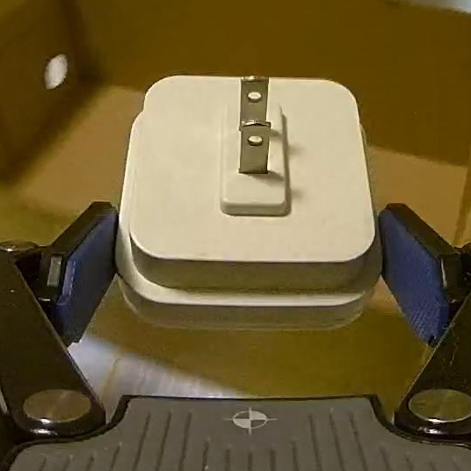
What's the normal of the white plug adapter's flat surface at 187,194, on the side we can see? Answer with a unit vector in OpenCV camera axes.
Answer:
[-0.01, -0.56, -0.83]
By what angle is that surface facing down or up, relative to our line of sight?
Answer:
Up by 38°.
